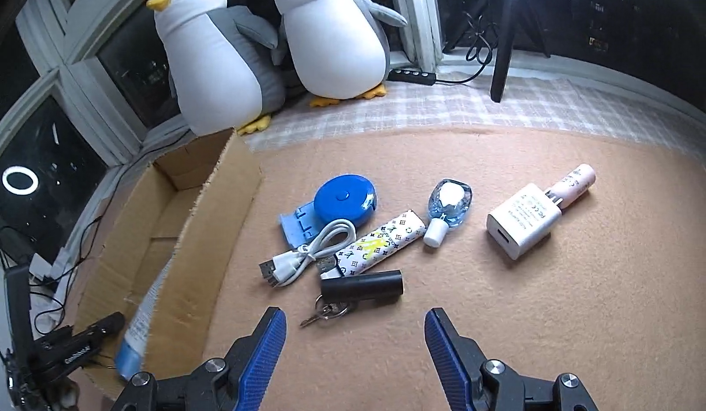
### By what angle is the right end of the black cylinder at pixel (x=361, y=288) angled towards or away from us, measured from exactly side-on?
2° towards

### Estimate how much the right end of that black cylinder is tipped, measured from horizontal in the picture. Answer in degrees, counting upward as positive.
7

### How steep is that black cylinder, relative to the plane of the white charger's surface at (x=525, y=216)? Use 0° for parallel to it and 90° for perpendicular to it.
14°

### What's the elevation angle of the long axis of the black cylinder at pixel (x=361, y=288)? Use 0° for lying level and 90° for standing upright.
7°

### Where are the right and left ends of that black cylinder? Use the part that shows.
(x=402, y=282) and (x=321, y=293)

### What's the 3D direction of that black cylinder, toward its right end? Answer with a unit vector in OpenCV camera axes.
x=0.99, y=-0.14, z=-0.03

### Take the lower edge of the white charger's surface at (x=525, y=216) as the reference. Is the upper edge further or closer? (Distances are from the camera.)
further

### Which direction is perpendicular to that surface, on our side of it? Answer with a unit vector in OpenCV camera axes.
x=-0.35, y=-0.57, z=-0.74

